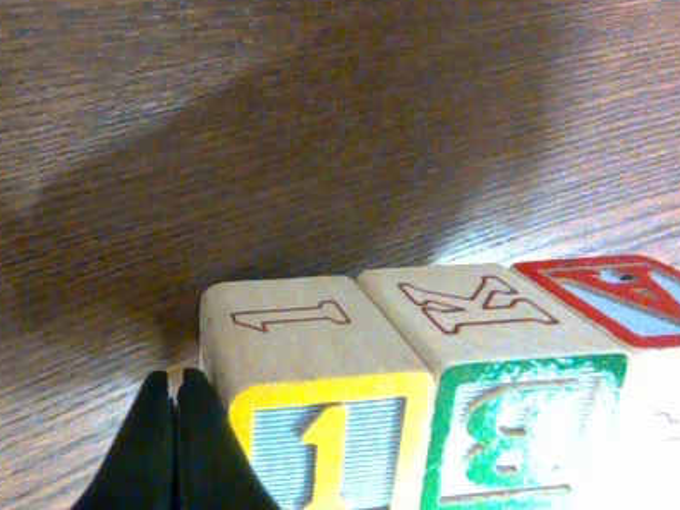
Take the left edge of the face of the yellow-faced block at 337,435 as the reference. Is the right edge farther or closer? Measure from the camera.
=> Farther
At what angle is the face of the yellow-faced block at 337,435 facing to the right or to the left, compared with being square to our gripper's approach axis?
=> Right by 4 degrees
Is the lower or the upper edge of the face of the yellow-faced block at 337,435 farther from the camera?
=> Lower
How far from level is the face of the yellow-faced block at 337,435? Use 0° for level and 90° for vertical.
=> 21 degrees
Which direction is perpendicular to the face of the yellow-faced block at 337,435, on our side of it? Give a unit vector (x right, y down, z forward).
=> x=0.32, y=0.35, z=-0.88
